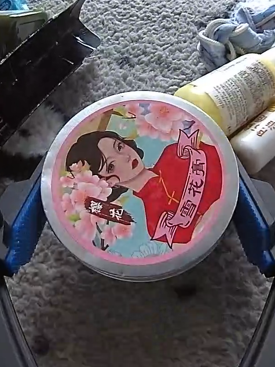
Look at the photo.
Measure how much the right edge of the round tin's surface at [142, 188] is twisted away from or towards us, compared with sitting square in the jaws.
4 deg towards us.
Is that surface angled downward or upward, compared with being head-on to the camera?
Upward.
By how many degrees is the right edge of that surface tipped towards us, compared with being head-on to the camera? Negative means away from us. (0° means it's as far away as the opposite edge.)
3
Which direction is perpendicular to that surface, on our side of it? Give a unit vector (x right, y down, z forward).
[-0.07, -0.28, -0.96]
